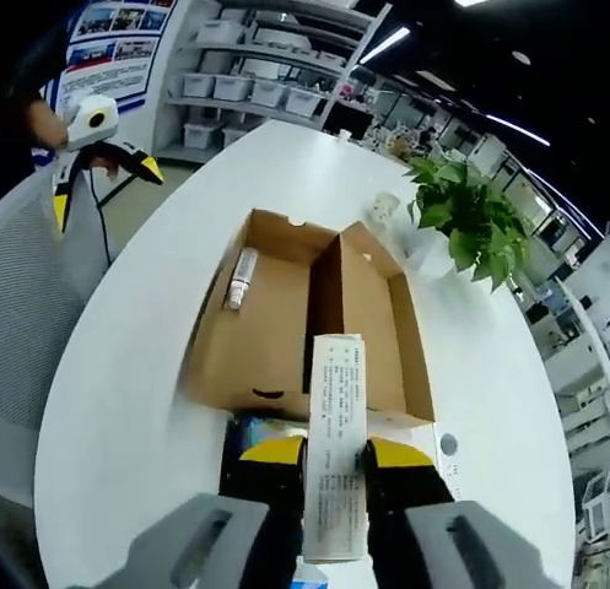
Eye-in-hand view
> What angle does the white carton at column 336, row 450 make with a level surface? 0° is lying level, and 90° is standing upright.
5°.
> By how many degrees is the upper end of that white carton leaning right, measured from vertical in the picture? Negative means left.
0
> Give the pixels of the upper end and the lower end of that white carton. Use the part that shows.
column 336, row 335 and column 336, row 562
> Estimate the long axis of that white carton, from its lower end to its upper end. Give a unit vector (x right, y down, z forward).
[0.07, -0.78, 0.62]
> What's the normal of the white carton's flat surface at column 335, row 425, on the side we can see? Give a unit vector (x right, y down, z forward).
[0.08, -0.64, -0.77]
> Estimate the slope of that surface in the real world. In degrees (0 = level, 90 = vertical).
13°.
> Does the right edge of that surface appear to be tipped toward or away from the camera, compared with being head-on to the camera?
Away.
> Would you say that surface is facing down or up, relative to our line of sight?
Up.
